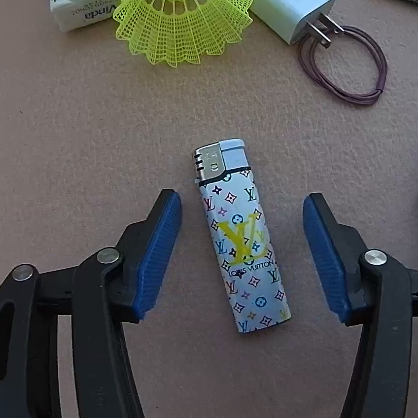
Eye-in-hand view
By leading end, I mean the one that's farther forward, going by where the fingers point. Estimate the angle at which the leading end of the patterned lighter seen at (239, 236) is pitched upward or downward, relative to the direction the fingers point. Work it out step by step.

Ends: upper (216, 142); lower (265, 329)
Axis, lower to upper (right, down, forward): x=-0.22, y=-0.97, z=0.05
Fingers: x=0.09, y=-0.54, z=0.84
Result: 56 degrees up

